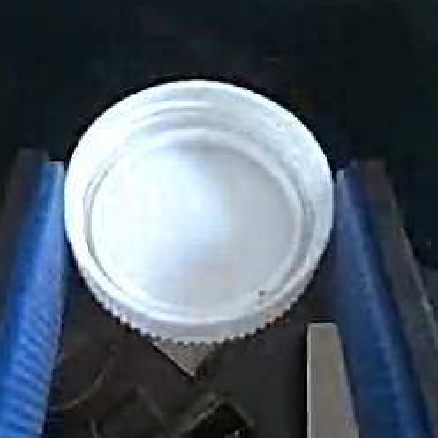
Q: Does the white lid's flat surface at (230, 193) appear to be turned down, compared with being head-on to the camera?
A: nope
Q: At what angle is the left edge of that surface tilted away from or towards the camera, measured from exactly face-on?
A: towards the camera by 8°
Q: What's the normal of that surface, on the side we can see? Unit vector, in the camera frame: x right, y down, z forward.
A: x=0.12, y=-0.41, z=-0.90
